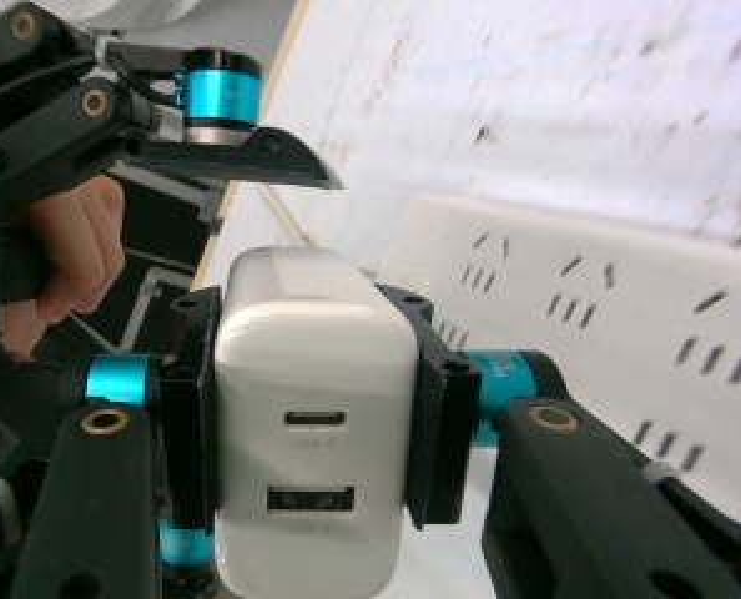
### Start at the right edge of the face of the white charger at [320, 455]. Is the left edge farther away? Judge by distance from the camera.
no

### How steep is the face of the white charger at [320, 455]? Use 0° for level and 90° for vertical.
70°

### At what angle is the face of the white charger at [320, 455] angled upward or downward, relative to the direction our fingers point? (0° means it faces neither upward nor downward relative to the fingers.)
5° up

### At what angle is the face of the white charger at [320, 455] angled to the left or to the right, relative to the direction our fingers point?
0°

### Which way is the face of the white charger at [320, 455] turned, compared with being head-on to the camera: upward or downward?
down

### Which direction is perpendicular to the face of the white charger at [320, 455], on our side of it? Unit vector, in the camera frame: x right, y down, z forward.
x=0.23, y=0.22, z=-0.95

